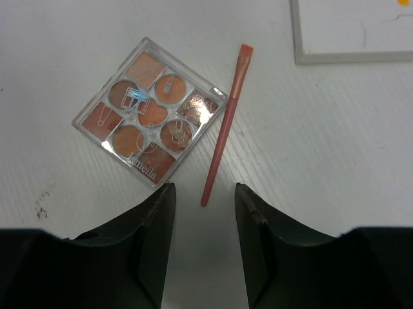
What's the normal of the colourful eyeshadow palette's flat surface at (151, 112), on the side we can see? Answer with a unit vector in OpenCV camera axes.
(0.00, -0.14, -0.99)

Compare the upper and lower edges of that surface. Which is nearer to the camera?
Lower.

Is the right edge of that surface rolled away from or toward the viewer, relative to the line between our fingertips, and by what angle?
0 degrees.

